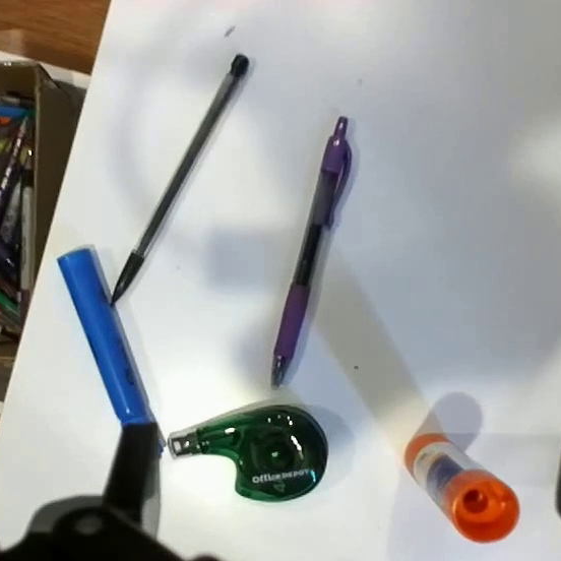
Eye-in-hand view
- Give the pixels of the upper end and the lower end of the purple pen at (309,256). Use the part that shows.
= (348,118) and (273,386)
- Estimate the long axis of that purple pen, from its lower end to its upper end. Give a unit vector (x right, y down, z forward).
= (0.26, -0.96, 0.09)
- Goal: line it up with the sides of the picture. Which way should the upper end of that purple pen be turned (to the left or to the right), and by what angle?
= Turn it left by 16°
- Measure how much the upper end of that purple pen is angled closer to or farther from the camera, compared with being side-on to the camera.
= Farther by 8°
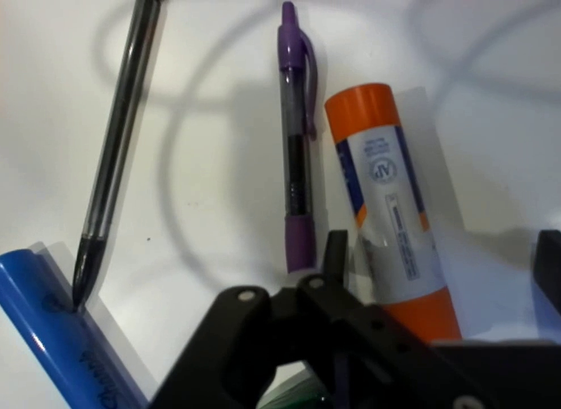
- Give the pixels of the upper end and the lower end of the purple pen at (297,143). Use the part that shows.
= (296,2) and (299,271)
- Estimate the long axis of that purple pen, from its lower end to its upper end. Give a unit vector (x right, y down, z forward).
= (-0.01, -1.00, 0.10)
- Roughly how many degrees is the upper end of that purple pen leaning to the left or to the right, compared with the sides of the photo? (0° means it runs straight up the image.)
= Left by 1°
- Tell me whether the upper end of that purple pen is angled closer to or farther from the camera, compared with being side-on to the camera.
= Farther
